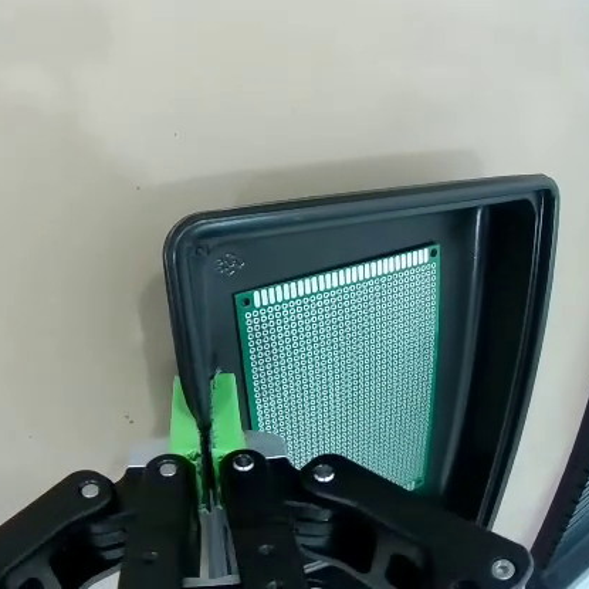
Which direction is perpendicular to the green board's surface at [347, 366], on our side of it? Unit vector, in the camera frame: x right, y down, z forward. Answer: x=0.46, y=0.34, z=-0.82
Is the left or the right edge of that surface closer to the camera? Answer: Left.
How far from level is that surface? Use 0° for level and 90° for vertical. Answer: 2 degrees.
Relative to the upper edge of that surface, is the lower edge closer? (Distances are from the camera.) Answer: Nope.
